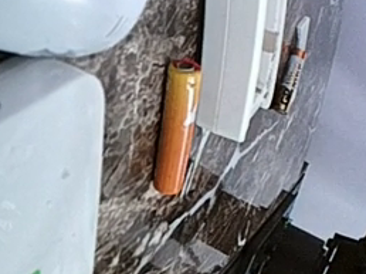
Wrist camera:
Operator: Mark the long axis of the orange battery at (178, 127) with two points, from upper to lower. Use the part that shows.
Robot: (186, 58) and (166, 195)
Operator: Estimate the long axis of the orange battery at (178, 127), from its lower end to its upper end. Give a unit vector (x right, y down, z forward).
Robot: (0.14, -0.85, -0.50)
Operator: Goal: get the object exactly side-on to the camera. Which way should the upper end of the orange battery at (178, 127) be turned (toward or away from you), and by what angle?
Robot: turn it 30° away from me
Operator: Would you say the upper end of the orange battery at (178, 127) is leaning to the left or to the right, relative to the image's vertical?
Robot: to the right
